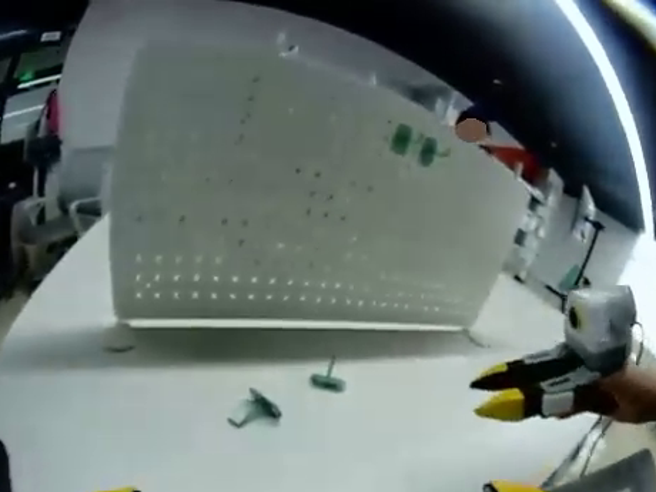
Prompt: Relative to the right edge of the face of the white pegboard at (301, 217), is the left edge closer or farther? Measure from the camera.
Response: Closer

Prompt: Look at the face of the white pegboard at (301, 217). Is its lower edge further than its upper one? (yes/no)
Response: Yes

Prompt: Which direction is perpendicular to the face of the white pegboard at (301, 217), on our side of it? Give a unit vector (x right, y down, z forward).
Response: x=0.39, y=0.35, z=-0.85

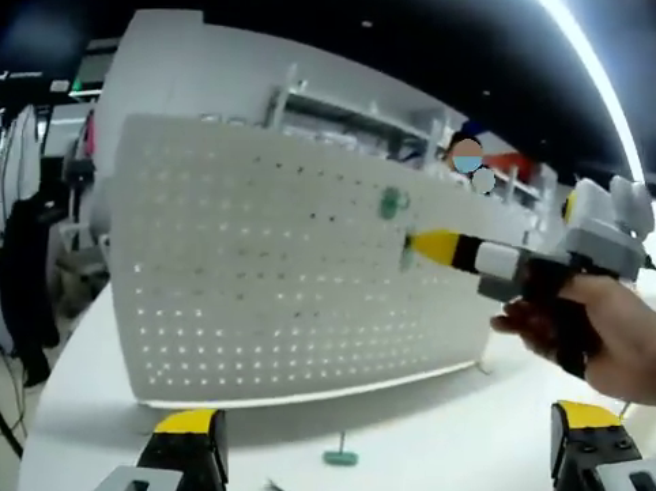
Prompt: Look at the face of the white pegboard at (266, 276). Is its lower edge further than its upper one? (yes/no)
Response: Yes

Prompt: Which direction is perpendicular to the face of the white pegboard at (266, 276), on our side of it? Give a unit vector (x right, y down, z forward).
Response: x=0.37, y=0.24, z=-0.90

